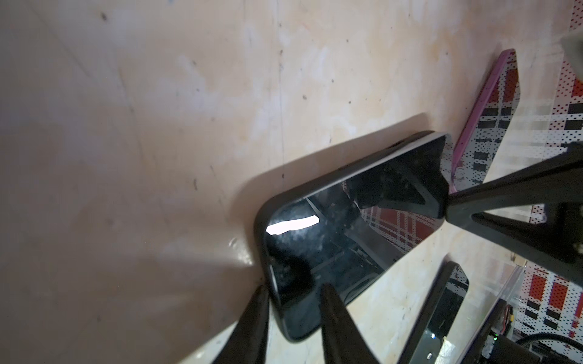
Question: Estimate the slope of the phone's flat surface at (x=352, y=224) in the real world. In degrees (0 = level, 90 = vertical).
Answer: 2°

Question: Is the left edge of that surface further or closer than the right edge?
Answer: closer

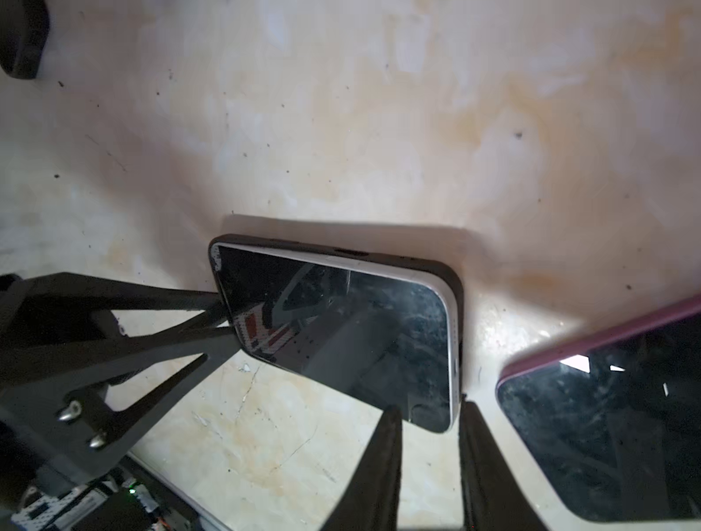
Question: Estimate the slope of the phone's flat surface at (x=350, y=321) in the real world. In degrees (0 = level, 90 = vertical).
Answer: 2°

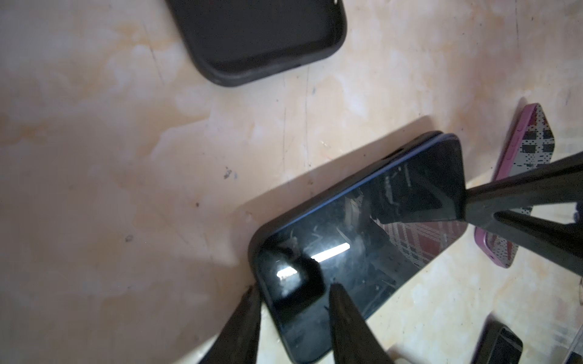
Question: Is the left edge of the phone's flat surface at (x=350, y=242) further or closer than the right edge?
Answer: closer

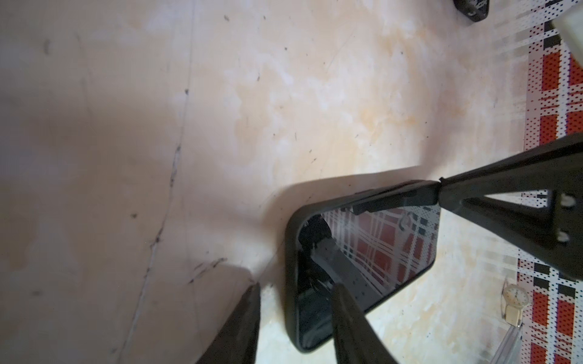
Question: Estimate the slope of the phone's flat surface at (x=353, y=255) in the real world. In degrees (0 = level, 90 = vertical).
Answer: 1°

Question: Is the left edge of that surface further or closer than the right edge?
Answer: closer

